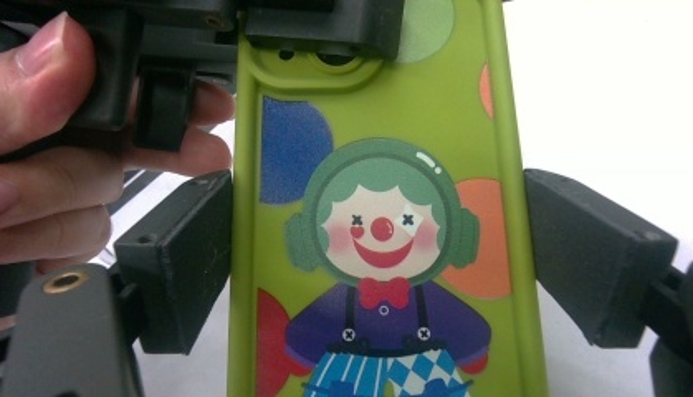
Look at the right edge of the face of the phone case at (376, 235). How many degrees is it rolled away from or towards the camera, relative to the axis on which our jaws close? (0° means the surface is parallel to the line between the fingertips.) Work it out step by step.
Normal (right, down, forward): [-0.05, -0.22, -0.97]
Line between the fingertips: [1.00, 0.01, 0.00]
Result: 3 degrees towards the camera
